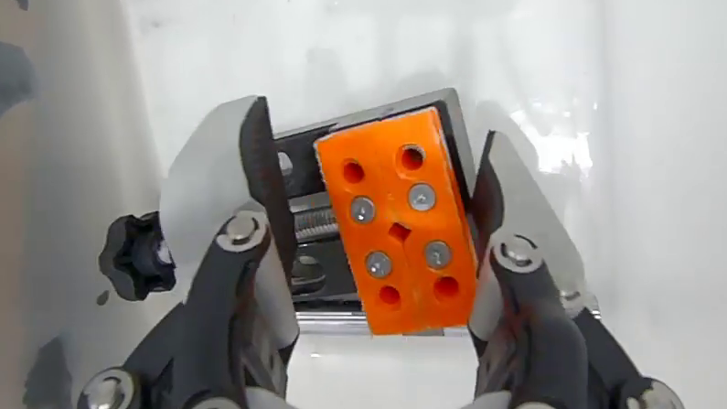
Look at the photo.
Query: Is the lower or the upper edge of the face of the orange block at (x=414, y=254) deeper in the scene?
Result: Lower.
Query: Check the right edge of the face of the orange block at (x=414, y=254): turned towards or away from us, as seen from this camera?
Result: Towards.
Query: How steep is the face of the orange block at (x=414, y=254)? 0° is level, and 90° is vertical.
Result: 3°.
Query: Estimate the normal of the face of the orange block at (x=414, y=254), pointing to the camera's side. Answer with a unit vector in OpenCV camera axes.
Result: x=-0.25, y=0.35, z=-0.90
